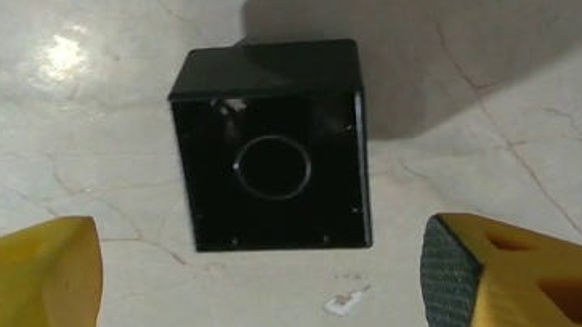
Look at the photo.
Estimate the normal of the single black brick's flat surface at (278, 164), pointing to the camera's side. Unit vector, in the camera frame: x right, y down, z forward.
(-0.06, 0.52, -0.85)
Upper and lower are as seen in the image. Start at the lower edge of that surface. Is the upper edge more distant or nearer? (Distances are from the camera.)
Nearer
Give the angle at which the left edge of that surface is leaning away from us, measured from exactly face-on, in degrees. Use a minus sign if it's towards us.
5
